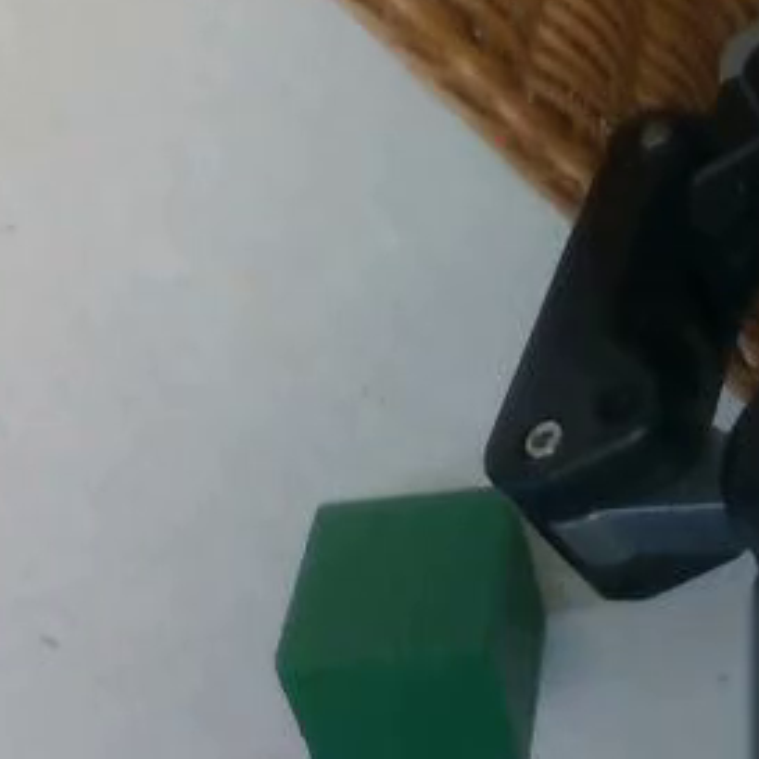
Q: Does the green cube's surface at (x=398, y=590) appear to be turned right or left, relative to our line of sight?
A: left
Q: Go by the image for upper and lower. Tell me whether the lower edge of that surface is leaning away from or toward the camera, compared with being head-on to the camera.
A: toward the camera
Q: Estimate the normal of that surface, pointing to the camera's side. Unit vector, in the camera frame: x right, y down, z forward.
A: x=-0.21, y=-0.73, z=-0.65
